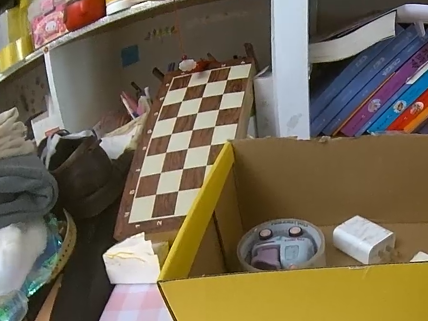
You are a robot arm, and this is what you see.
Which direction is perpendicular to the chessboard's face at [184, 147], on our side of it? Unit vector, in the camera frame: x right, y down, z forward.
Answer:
(-0.30, -0.59, -0.75)
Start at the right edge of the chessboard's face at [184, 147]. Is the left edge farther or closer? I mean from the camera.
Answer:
Farther.
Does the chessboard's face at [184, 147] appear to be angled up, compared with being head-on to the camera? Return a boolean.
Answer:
True
